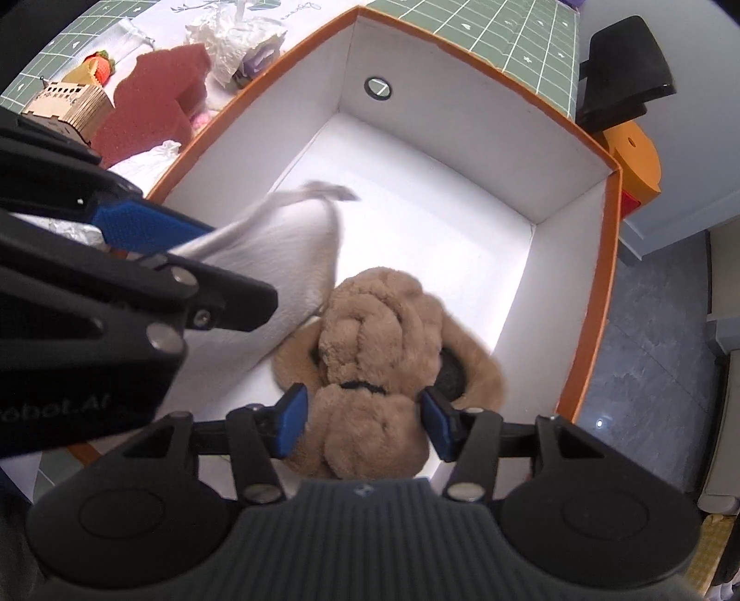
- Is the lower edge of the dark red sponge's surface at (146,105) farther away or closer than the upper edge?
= closer
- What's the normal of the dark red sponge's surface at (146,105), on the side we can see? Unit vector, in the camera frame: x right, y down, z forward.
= x=0.14, y=-0.14, z=-0.98
